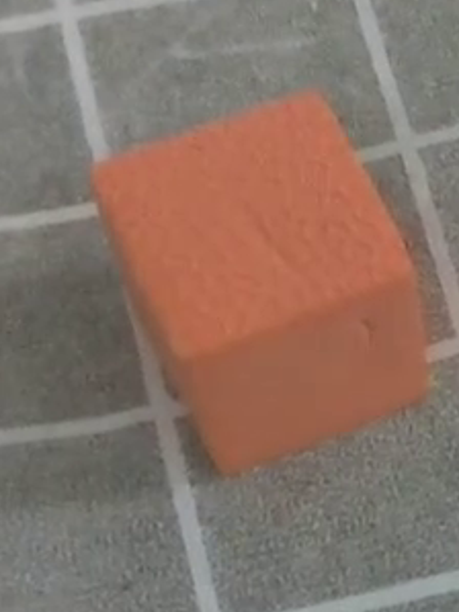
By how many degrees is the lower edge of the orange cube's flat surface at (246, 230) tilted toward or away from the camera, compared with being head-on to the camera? 35 degrees toward the camera
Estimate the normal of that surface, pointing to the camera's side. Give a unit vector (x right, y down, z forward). [-0.08, -0.54, -0.84]
